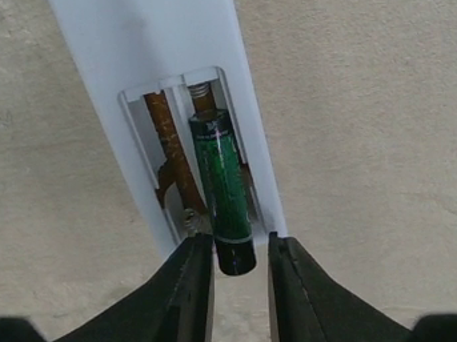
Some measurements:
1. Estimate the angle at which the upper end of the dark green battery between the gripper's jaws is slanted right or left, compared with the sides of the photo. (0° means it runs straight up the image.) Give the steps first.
Ends: upper column 209, row 109; lower column 239, row 274
Result: left by 10 degrees
